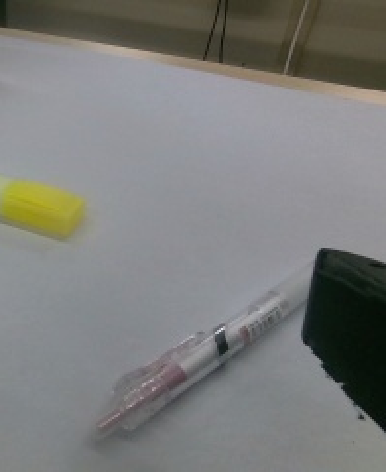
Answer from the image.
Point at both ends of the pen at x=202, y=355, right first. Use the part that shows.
x=322, y=273 and x=89, y=432
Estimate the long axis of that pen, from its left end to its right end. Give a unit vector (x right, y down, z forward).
[0.70, -0.38, 0.60]
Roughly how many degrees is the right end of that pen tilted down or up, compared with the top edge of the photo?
up by 34°
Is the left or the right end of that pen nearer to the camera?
left
